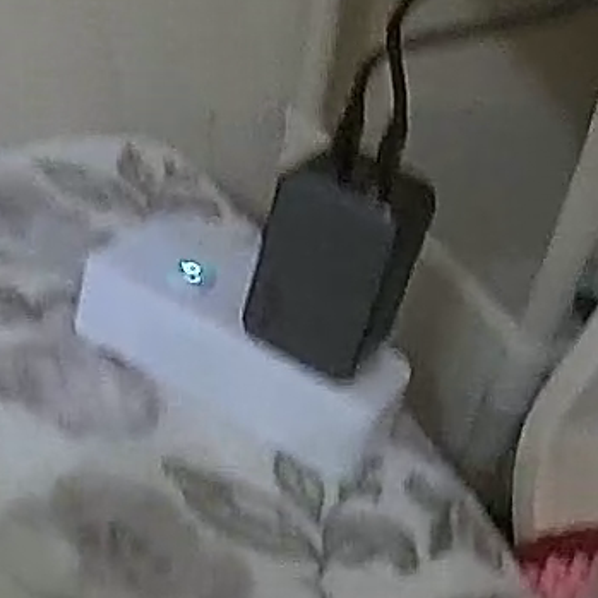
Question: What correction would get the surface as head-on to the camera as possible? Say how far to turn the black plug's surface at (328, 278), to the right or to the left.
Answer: Turn it 22° right.

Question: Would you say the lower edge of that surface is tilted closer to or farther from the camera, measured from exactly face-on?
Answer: Farther.

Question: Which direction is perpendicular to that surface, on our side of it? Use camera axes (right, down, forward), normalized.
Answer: (-0.36, 0.43, -0.83)

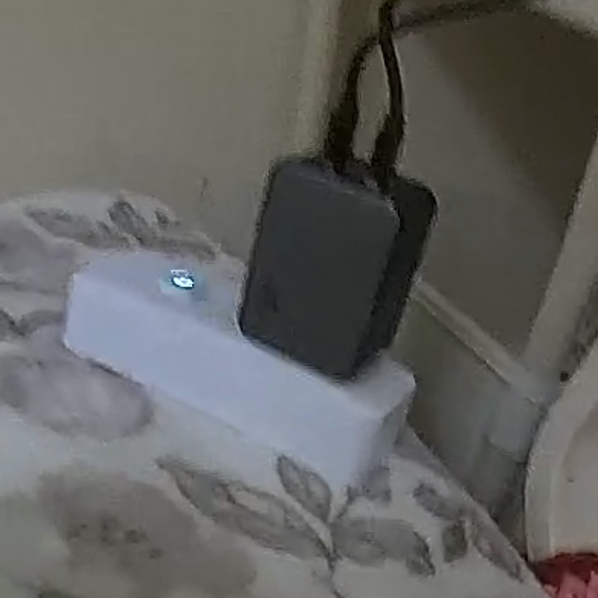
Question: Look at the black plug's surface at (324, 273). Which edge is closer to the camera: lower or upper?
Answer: Upper.

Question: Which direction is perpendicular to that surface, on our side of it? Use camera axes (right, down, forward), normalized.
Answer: (-0.32, 0.32, -0.89)

